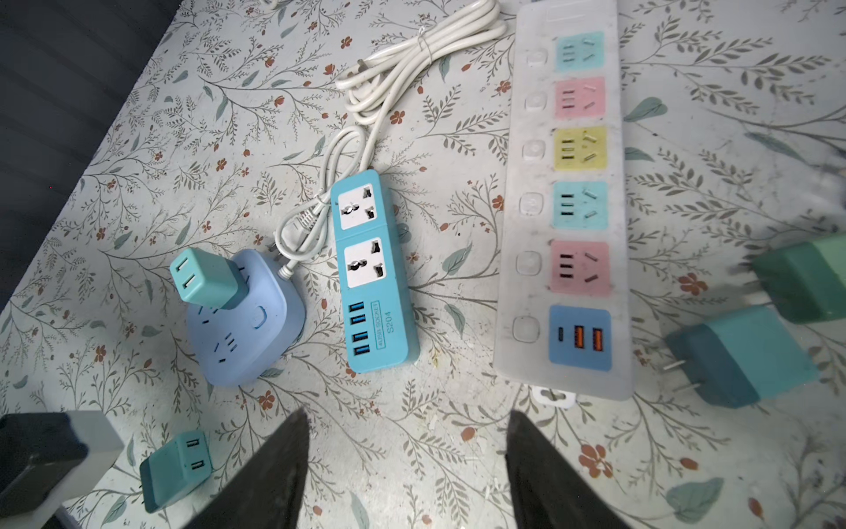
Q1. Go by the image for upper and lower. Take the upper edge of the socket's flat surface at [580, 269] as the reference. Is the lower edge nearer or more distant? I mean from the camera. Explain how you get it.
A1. Normal (right, down, forward): (-0.25, -0.27, -0.93)
Result: Nearer

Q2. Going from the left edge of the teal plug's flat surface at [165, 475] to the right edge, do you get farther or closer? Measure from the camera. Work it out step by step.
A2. Normal (right, down, forward): (-0.20, -0.29, -0.94)
Result: Closer

